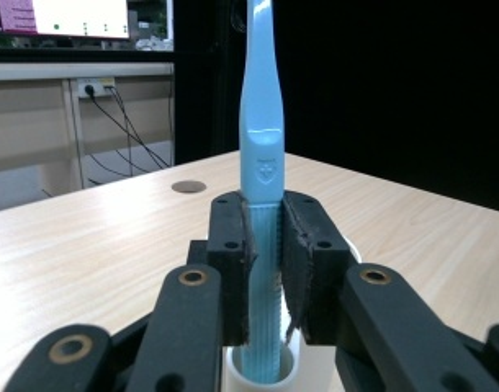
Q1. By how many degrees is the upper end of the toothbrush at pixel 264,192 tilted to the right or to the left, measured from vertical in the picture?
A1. To the left by 1 deg.

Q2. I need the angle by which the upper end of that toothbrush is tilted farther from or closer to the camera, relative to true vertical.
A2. Farther from the camera by 17 deg.

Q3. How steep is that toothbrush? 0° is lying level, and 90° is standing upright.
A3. 72 deg.

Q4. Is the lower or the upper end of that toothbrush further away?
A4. The lower end.

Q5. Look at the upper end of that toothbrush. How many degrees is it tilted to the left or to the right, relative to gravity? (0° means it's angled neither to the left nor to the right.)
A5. To the left by 7 deg.

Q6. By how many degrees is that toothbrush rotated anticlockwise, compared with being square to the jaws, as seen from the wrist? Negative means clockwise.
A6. 2

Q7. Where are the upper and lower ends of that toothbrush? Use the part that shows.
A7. 261,0 and 266,383

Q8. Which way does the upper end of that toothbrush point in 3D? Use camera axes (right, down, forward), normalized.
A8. (-0.02, -0.99, -0.12)

